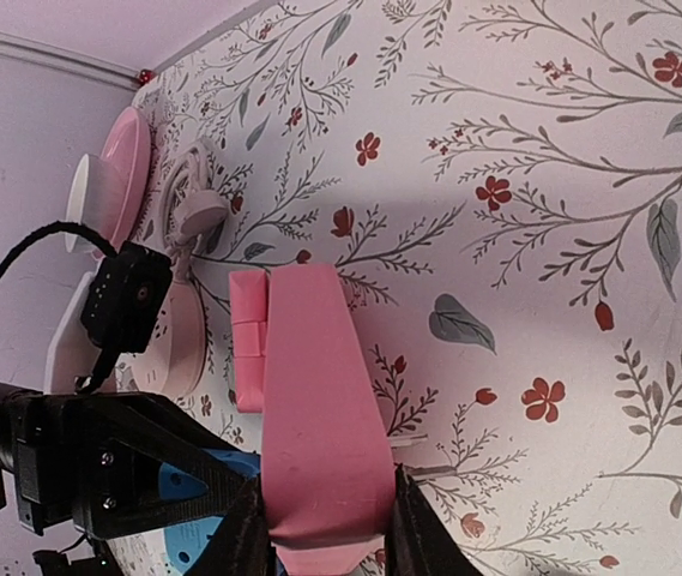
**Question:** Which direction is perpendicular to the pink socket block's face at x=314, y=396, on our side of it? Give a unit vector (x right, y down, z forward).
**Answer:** x=0.01, y=-0.89, z=-0.45

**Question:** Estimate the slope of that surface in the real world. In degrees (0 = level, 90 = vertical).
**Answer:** 66°.

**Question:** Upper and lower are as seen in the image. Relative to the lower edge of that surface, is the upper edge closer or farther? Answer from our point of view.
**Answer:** Farther.

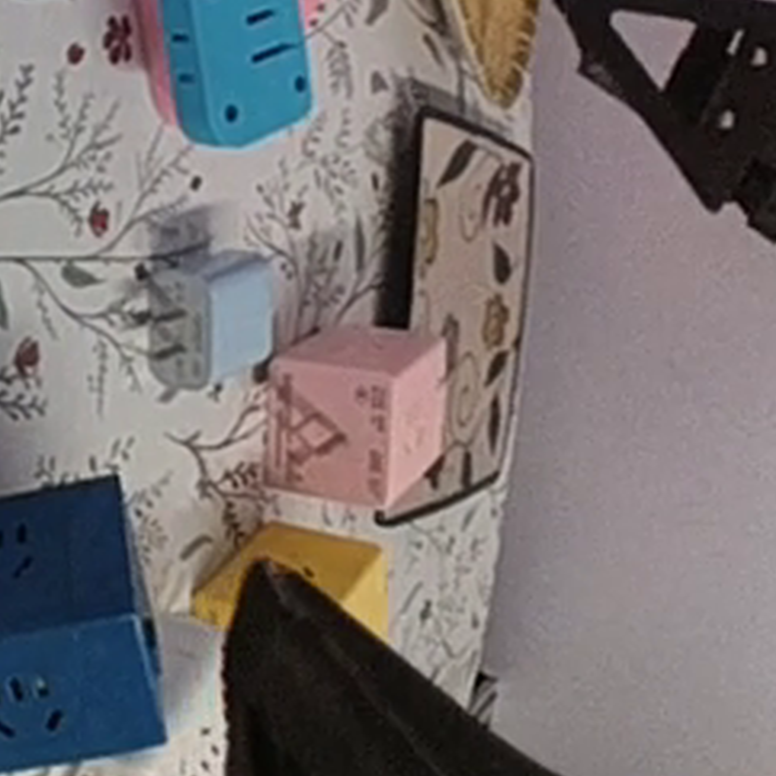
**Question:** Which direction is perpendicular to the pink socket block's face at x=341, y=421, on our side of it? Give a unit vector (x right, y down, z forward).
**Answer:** x=-0.40, y=0.25, z=-0.88

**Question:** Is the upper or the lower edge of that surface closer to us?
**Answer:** Upper.

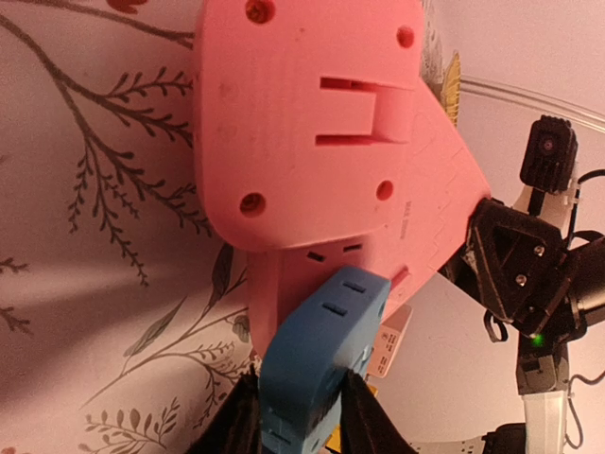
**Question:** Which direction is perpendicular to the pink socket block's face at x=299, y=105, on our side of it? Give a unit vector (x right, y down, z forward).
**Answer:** x=0.45, y=0.43, z=-0.78

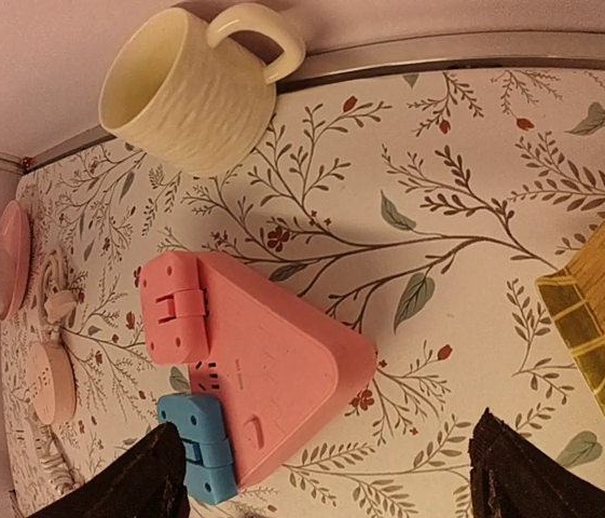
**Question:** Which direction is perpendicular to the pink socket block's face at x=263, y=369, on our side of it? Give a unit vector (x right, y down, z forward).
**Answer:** x=-0.64, y=-0.04, z=-0.77

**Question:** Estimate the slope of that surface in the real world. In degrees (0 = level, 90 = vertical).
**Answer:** 10°.

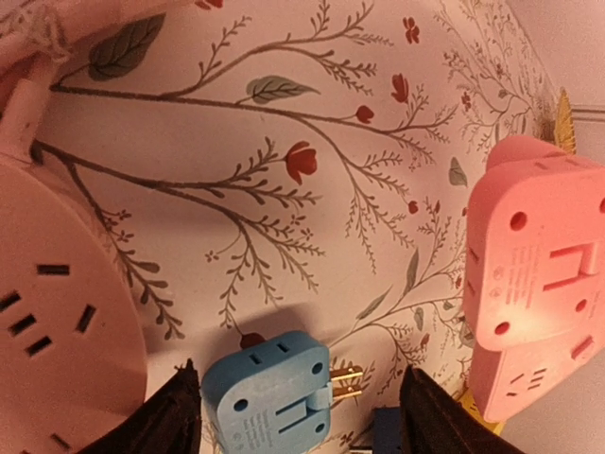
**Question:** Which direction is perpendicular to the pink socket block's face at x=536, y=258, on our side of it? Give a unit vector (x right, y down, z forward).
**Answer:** x=-0.07, y=0.43, z=-0.90

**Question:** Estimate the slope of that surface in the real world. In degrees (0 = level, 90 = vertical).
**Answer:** 42°.

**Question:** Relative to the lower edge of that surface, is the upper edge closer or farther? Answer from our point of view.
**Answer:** Closer.

